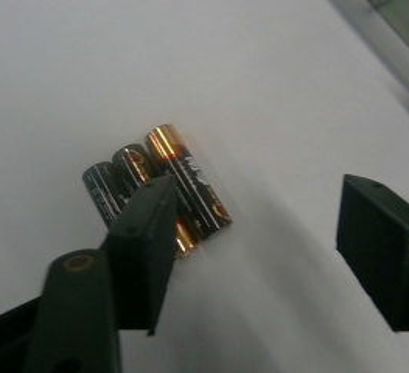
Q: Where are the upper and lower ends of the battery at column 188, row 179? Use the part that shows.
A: column 157, row 127 and column 218, row 230
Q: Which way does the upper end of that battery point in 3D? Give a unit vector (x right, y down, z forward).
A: (-0.51, -0.84, 0.17)
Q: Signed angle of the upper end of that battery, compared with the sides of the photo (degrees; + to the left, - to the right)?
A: 31
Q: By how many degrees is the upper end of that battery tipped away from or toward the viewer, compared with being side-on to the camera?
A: 13 degrees away from the viewer
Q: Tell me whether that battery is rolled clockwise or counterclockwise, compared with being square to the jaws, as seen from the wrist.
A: counterclockwise
